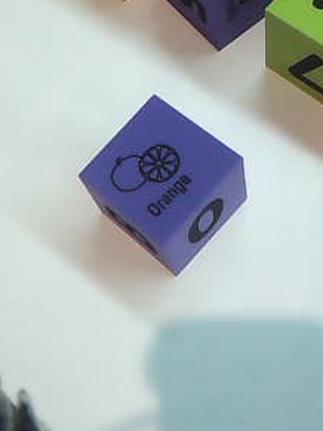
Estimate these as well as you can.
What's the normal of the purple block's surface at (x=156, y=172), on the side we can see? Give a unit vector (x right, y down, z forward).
(-0.13, -0.26, -0.96)
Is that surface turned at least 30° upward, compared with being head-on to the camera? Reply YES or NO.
NO
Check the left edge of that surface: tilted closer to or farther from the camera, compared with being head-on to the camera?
farther
